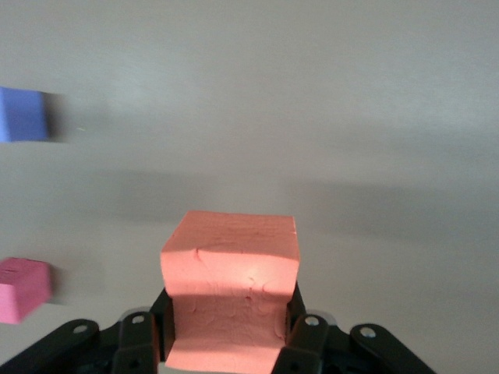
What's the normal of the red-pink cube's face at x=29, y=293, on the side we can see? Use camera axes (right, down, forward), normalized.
(0.99, 0.09, -0.08)
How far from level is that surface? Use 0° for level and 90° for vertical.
89 degrees
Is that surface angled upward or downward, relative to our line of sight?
downward
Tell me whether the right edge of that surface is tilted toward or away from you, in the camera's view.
away from me
